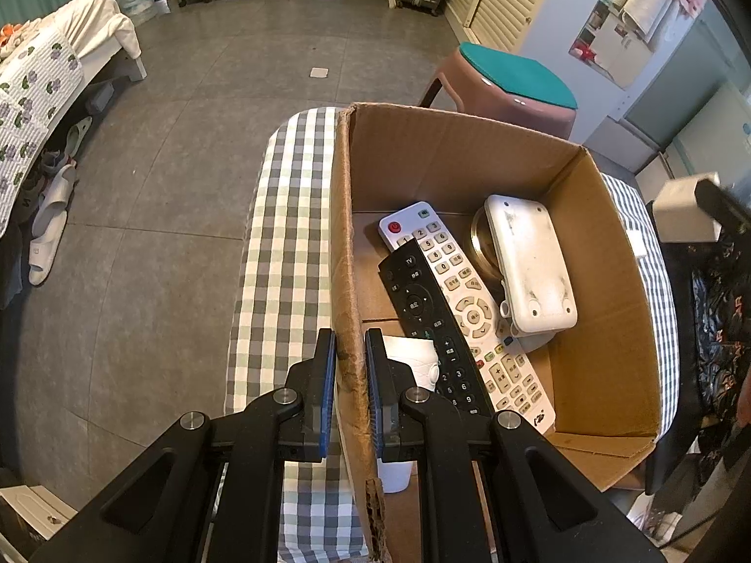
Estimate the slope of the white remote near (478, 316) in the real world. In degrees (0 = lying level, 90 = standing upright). 1 degree
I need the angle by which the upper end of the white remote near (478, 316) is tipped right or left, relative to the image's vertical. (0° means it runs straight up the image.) Left by 29 degrees
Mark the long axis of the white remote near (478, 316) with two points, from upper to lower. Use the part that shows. (407, 200) and (538, 436)
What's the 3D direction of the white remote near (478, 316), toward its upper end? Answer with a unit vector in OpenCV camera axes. x=-0.47, y=-0.85, z=0.21
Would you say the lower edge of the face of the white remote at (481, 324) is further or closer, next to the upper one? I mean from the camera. Closer
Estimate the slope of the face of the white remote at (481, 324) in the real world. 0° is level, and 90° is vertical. 1 degree
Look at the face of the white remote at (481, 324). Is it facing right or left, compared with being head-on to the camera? Right
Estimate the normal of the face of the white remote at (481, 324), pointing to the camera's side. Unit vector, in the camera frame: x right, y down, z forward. x=0.17, y=-0.33, z=-0.93
